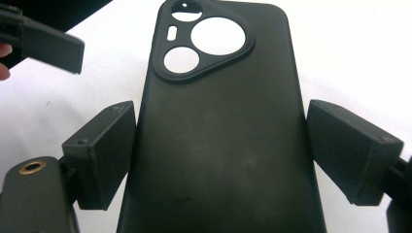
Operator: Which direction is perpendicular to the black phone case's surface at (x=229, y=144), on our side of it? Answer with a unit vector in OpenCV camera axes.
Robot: x=0.00, y=-0.39, z=-0.92
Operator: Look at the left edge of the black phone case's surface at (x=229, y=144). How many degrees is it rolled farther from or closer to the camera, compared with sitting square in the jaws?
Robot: farther by 1 deg
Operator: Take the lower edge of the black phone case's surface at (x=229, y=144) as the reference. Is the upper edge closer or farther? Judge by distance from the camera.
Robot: farther
